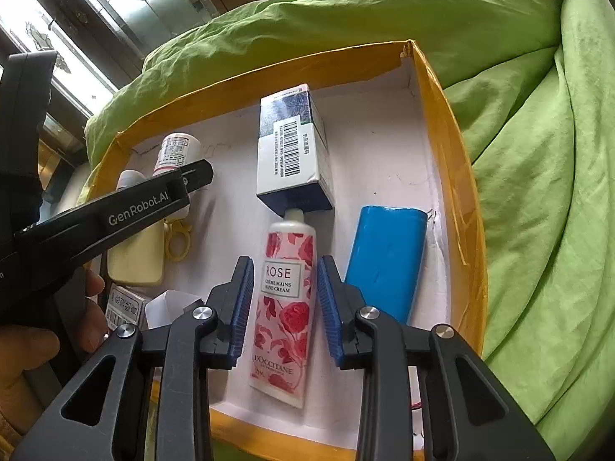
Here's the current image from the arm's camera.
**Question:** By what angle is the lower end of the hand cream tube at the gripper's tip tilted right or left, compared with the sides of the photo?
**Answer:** Left by 6 degrees.

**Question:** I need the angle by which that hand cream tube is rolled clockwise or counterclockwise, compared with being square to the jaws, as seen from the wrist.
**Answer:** Clockwise by 6 degrees.

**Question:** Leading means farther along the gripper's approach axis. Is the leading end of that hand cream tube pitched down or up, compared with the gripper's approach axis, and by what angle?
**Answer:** Up by 64 degrees.

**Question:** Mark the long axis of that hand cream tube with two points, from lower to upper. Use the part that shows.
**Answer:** (274, 406) and (294, 208)

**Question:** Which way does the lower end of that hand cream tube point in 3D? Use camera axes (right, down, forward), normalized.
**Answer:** x=-0.08, y=0.99, z=-0.09

